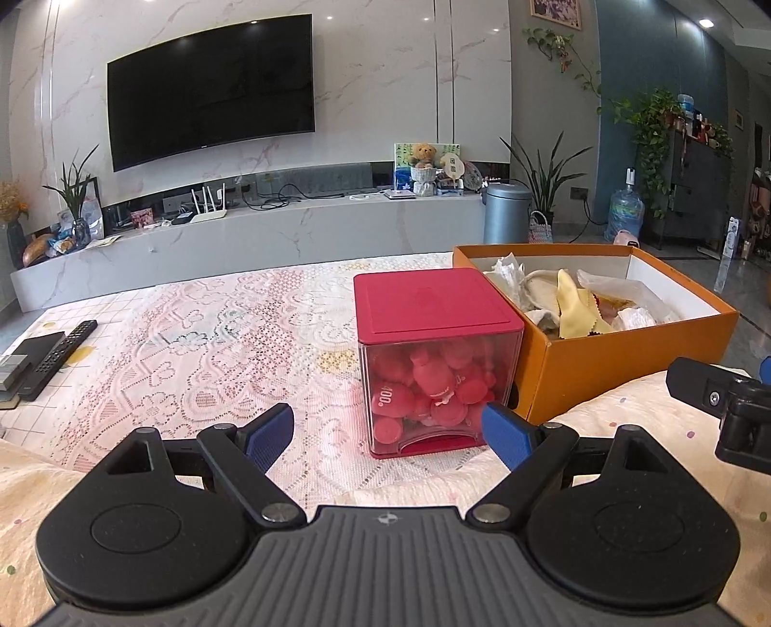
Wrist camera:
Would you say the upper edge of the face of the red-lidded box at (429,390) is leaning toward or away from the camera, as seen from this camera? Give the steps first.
Normal (right, down, forward): (0.10, 0.43, -0.90)
Result: Toward the camera.
